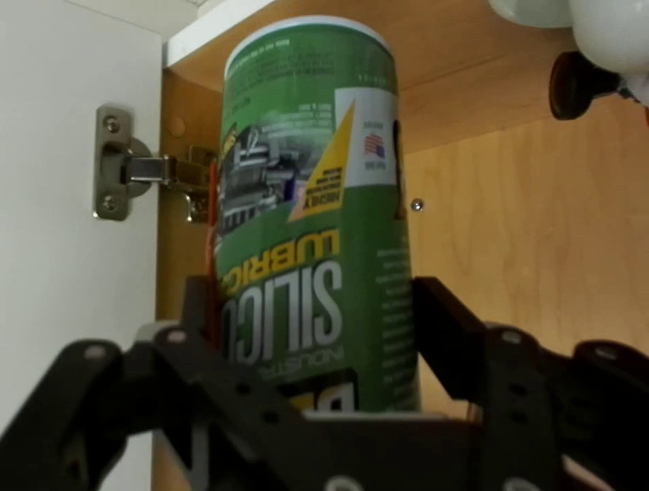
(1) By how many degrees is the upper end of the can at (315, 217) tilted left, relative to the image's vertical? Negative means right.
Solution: 2
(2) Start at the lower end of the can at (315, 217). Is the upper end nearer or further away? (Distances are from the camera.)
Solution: Further away
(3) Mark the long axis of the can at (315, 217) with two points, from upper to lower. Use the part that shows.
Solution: (308, 15) and (323, 410)
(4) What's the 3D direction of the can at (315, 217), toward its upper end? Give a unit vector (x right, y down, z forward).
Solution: (-0.04, -0.97, 0.26)
